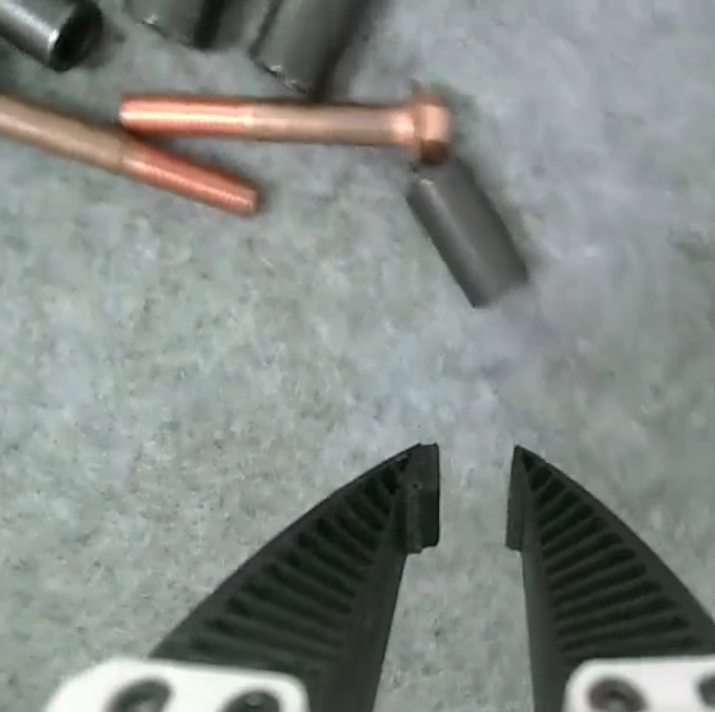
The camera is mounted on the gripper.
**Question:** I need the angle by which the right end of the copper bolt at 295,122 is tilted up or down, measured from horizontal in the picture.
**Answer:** 3 degrees down

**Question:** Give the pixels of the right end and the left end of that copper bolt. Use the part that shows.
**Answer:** 451,132 and 118,112

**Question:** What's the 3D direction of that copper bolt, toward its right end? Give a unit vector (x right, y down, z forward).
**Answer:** [1.00, 0.01, -0.07]

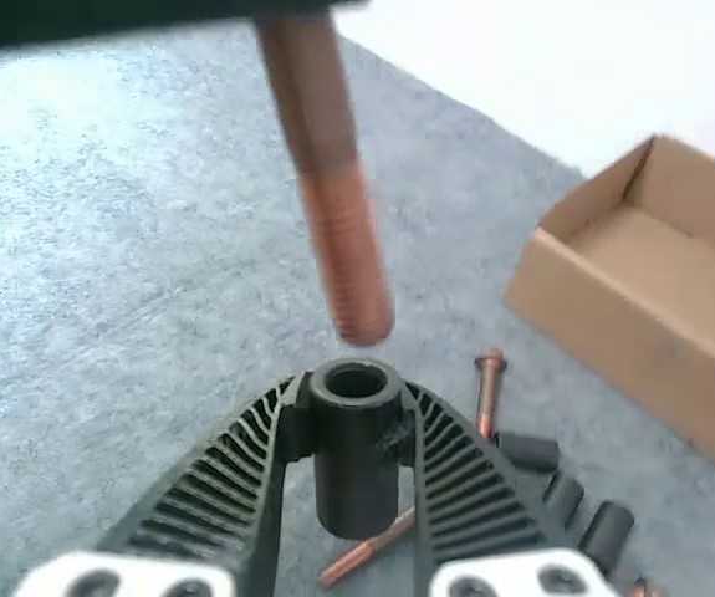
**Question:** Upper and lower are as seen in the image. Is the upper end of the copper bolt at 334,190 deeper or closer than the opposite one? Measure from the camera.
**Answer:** Closer

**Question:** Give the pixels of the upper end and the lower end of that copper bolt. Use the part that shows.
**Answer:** 298,14 and 366,345

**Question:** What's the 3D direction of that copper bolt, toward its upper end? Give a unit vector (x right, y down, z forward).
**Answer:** [-0.17, -0.83, -0.54]

